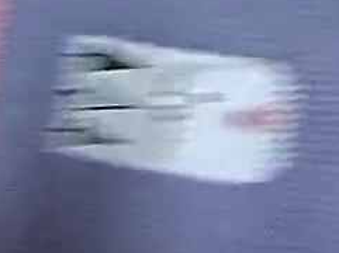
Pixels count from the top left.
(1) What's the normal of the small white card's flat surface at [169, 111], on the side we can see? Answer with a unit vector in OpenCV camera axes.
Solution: x=-0.19, y=-0.09, z=-0.98
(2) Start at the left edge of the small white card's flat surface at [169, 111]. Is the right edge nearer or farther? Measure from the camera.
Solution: nearer
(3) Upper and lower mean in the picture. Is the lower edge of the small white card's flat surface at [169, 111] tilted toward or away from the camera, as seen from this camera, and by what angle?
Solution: 7° toward the camera
